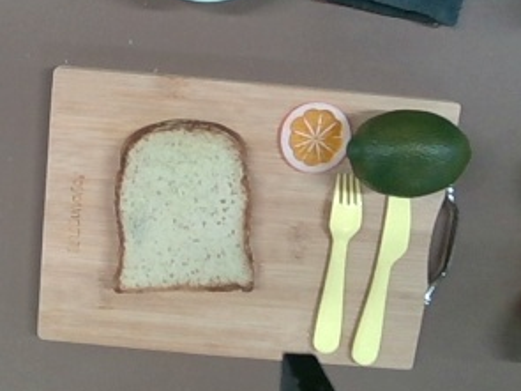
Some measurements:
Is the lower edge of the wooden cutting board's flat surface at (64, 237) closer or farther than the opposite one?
Farther.
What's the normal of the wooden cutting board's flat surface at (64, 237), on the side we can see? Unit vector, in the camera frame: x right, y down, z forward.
x=0.15, y=0.30, z=-0.94
